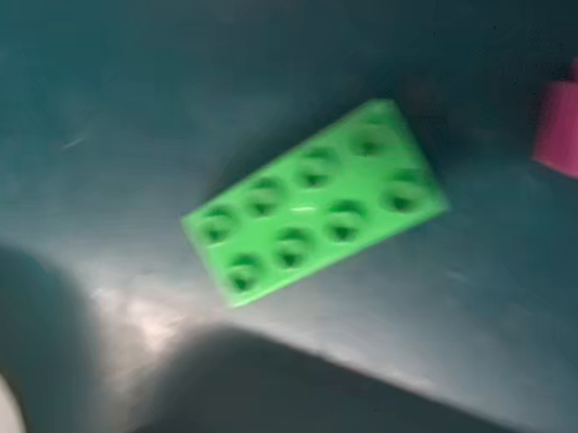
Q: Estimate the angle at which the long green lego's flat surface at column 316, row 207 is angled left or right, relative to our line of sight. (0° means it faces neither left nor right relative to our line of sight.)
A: 4 degrees left
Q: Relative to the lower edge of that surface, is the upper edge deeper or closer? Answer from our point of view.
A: Closer
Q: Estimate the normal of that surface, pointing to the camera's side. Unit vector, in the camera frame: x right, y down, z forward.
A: x=-0.11, y=0.23, z=-0.97
